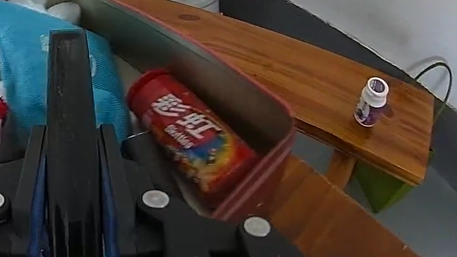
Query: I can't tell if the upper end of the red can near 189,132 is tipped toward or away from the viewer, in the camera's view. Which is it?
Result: away from the viewer
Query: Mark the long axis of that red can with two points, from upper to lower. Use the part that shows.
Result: 139,77 and 237,186
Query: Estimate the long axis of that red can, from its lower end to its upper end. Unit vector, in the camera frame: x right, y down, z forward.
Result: x=-0.64, y=-0.61, z=0.47
